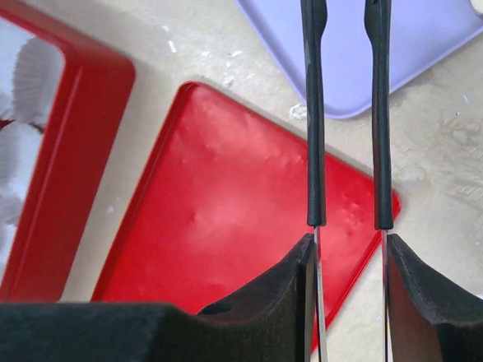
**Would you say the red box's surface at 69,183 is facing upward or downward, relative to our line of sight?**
Down.

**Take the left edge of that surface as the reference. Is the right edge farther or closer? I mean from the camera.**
Farther.

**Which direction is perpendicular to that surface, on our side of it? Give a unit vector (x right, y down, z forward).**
[0.86, 0.46, -0.24]

